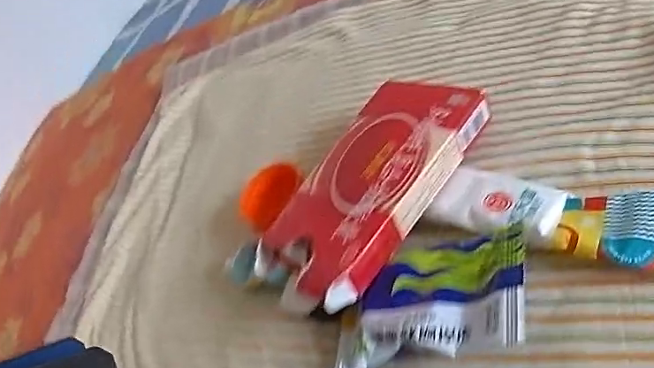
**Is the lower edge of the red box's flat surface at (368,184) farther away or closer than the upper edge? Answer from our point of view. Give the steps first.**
Normal (right, down, forward): (-0.46, -0.68, -0.57)
Result: Closer

